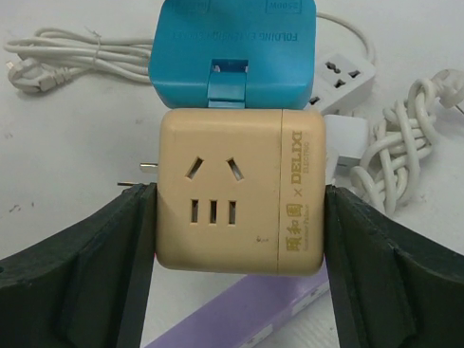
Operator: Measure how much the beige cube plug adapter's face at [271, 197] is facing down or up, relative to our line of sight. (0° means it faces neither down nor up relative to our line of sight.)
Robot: 4 degrees down
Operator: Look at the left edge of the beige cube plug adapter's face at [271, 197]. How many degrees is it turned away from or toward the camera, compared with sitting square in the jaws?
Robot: 7 degrees away
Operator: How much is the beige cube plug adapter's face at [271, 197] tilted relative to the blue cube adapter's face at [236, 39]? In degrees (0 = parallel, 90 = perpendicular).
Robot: 19 degrees
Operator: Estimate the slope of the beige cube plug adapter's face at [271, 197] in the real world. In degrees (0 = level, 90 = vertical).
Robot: 31 degrees
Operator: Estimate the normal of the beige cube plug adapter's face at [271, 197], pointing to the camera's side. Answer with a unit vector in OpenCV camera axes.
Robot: (-0.15, 0.01, -0.99)
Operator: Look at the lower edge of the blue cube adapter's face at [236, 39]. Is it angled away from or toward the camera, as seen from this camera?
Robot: toward
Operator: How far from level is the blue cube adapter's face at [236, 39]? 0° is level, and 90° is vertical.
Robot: 12 degrees
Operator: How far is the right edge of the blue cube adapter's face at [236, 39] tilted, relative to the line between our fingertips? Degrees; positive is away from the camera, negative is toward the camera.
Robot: -6
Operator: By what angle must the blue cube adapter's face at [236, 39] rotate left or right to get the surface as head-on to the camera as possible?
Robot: turn it 9 degrees right
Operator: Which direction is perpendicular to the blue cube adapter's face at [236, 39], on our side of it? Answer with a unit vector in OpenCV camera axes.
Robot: (-0.14, -0.31, -0.94)
